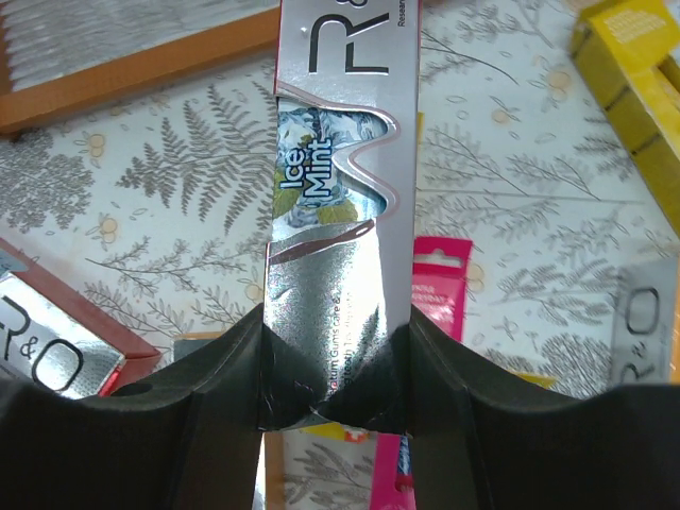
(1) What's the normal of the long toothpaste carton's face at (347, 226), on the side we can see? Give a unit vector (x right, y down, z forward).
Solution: x=-0.03, y=-0.16, z=-0.99
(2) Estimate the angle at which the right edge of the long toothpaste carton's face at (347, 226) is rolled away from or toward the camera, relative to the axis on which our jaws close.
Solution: toward by 2 degrees
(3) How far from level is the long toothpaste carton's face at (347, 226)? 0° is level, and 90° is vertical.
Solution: 4 degrees
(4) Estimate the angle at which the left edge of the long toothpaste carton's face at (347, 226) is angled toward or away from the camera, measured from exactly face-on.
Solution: away by 1 degree
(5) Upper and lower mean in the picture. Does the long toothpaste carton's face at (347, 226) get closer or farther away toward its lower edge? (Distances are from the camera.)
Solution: closer
